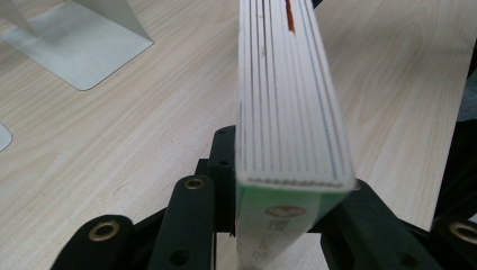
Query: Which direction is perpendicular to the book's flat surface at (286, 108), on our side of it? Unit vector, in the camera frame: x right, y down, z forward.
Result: x=0.03, y=-0.46, z=-0.89
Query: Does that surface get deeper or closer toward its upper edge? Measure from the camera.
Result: deeper
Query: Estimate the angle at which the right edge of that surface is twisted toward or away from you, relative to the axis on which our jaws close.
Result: away by 2°
